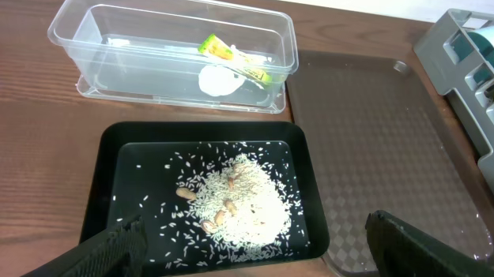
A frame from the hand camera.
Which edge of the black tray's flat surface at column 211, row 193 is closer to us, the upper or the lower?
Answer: Lower
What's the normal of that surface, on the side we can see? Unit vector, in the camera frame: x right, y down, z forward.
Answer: x=0.15, y=-0.50, z=-0.85
